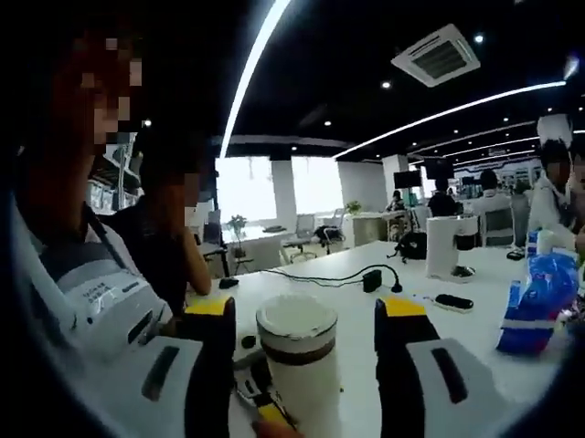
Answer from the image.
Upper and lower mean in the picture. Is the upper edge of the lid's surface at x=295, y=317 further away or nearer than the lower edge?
further away
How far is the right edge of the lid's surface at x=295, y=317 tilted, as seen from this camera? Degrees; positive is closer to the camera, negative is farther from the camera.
5
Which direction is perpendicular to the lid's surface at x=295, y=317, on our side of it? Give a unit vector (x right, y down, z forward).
x=-0.05, y=-0.99, z=-0.16
